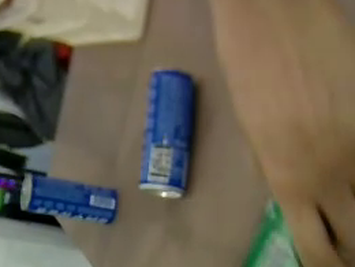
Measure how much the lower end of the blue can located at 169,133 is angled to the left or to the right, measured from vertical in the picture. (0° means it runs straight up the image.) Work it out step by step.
Ends: lower 163,196; upper 173,70
Result: 4° left
